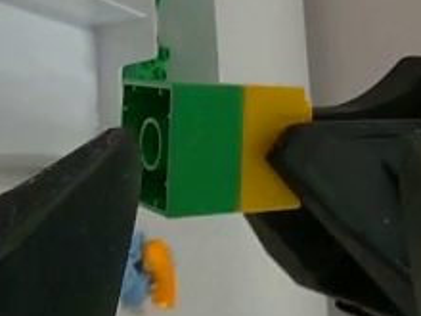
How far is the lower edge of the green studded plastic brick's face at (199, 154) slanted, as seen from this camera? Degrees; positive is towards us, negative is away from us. -4
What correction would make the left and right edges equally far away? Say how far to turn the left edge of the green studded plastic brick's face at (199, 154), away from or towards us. turn it away from us by 32°
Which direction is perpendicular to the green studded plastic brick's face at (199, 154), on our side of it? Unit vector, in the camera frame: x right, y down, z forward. [0.54, 0.07, -0.84]
